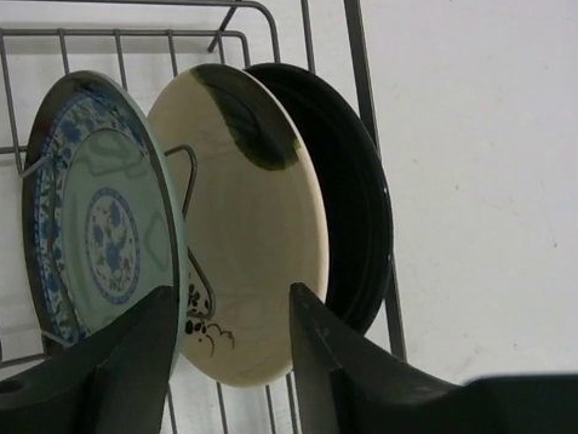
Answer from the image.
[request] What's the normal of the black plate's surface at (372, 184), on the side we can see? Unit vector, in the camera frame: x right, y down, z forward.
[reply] [-0.54, 0.11, -0.83]
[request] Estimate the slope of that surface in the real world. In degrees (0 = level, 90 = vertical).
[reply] 60°.
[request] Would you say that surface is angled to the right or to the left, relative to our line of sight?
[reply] To the left.
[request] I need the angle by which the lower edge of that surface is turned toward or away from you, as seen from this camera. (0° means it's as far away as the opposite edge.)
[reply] 3° away from me.
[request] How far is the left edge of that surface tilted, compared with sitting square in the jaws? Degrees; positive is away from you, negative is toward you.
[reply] 37
